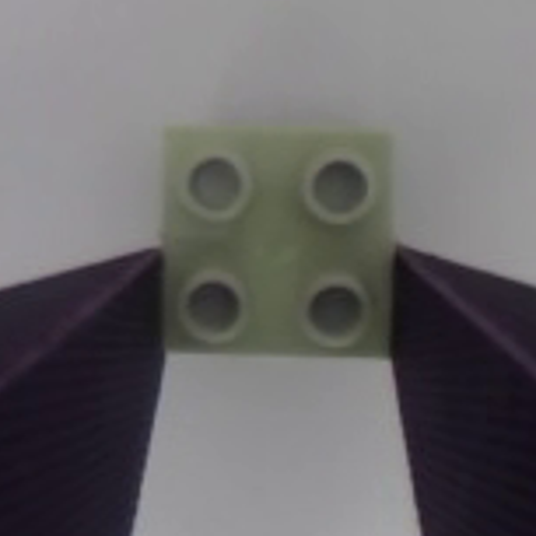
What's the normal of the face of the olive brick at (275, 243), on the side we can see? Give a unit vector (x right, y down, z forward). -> [-0.11, 0.15, -0.98]
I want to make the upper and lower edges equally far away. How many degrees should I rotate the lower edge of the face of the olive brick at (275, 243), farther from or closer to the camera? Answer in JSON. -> {"turn": "closer", "degrees": 7}
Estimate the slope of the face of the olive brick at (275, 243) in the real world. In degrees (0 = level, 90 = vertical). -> 2 deg
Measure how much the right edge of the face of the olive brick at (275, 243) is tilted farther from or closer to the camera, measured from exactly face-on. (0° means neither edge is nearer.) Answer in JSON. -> {"direction": "closer", "degrees": 6}
